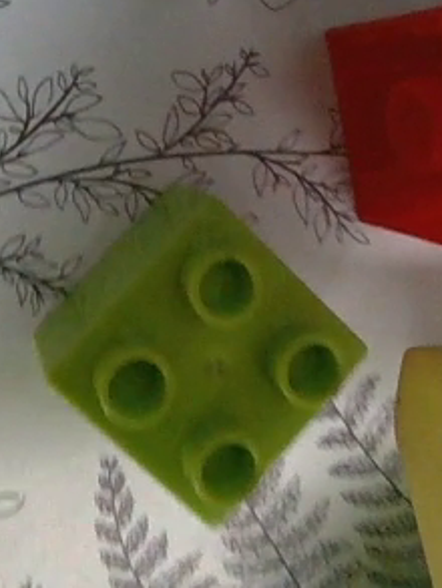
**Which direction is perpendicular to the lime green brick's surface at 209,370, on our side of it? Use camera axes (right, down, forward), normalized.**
x=0.25, y=0.20, z=-0.95

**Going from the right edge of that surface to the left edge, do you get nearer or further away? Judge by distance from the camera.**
Nearer.

